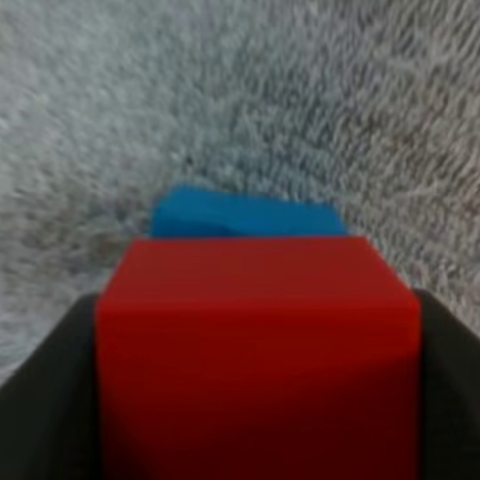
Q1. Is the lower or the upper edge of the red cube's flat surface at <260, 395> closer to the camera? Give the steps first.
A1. Normal (right, down, forward): x=0.04, y=0.16, z=-0.99
Result: The upper edge

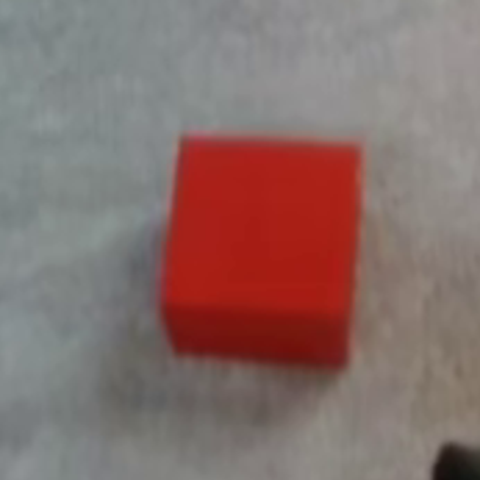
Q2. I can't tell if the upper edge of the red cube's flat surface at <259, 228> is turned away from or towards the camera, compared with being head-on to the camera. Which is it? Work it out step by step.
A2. Normal (right, down, forward): x=-0.02, y=-0.31, z=-0.95
Result: Away from the camera

